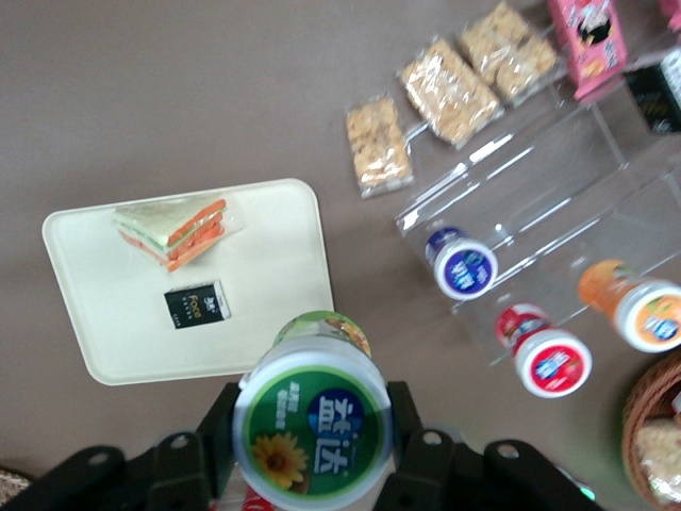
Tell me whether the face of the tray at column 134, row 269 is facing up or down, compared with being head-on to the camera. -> down
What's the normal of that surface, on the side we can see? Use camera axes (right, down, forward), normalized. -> (-0.05, 0.26, -0.97)
